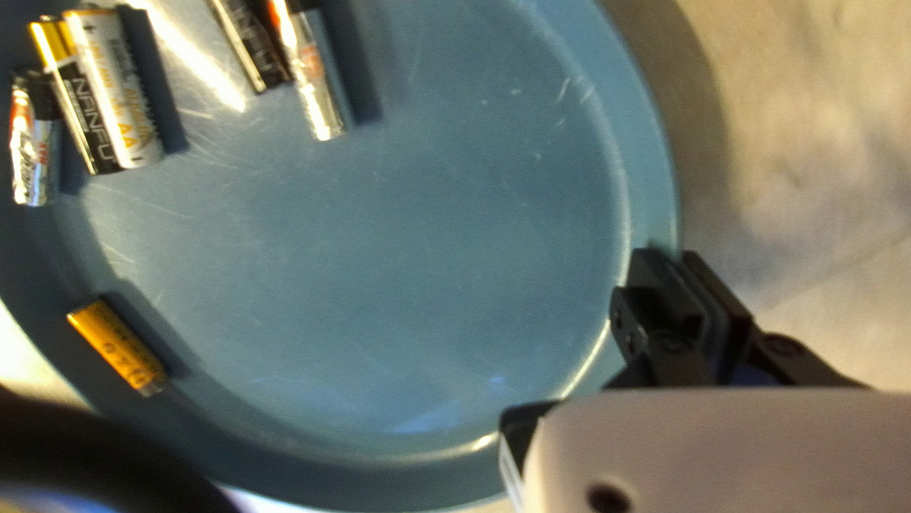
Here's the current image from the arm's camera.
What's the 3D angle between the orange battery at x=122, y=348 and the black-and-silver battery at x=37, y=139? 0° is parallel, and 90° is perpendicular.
46 degrees
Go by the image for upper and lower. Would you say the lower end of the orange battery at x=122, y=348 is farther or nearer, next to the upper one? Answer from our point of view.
Farther
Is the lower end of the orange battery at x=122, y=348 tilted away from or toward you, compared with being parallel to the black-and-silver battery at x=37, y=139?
Toward
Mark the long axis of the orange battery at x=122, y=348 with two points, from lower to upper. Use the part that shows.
x=159, y=390 and x=83, y=304
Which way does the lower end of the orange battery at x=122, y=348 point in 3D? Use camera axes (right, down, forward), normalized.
[0.43, 0.82, 0.38]
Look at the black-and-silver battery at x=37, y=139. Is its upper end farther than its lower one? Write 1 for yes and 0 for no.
0
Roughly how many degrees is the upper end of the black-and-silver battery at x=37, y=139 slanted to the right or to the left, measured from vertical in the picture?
0 degrees
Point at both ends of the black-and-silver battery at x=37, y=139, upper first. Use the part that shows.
x=37, y=69 and x=36, y=206
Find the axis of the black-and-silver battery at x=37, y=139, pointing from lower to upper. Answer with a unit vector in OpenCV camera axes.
[0.35, -0.84, -0.42]
